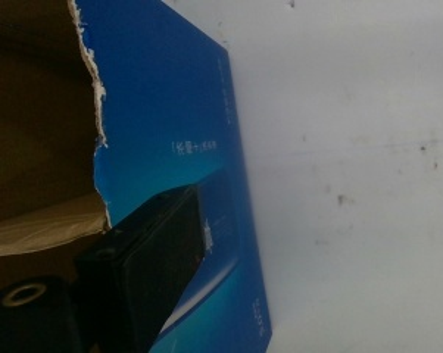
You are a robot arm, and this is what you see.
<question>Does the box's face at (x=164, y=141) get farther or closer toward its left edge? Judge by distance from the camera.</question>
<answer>closer</answer>
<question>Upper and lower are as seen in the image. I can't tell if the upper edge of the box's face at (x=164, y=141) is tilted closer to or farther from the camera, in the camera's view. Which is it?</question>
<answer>farther</answer>
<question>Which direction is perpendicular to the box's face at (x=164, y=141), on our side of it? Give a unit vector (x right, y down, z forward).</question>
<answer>(0.93, -0.10, -0.35)</answer>
